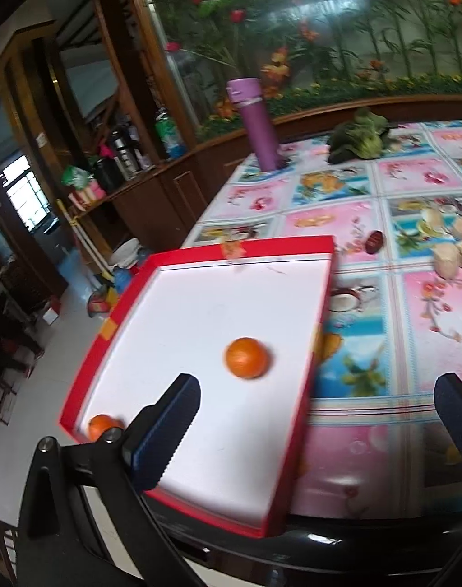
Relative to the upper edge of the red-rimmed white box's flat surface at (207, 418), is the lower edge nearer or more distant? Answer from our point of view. Nearer
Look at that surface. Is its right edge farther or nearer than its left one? Nearer
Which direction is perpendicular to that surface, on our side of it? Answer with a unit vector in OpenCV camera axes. x=-0.41, y=-0.68, z=-0.61
